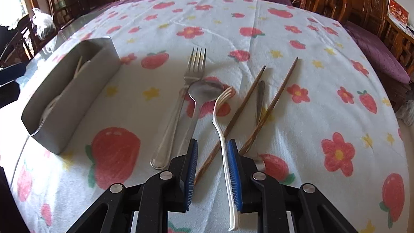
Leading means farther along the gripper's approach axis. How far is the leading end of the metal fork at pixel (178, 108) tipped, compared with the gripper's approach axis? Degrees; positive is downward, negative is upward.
-37
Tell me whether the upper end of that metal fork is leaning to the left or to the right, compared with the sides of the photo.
Right.
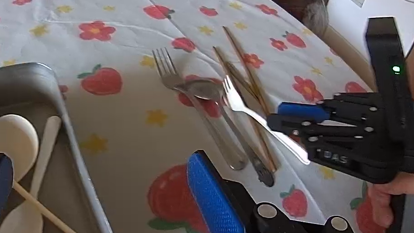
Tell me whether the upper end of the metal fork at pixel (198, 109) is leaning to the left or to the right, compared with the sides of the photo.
Left.
